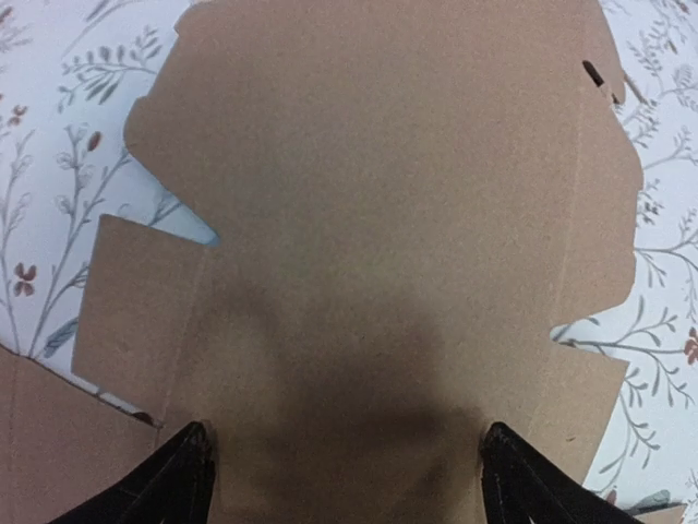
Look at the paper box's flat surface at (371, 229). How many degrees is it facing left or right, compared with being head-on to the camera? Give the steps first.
Normal (right, down, forward): x=0.05, y=-0.13, z=-0.99
Result: Right by 6°.

